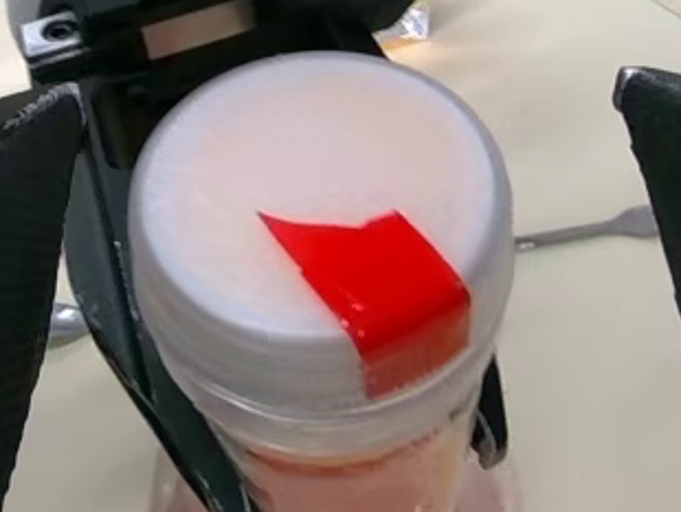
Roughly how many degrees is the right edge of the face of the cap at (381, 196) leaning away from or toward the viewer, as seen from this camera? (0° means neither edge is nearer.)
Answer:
5 deg away from the viewer
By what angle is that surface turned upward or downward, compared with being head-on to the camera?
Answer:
39 deg upward
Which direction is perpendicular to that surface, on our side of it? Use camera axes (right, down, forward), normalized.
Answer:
(0.04, -0.57, -0.82)
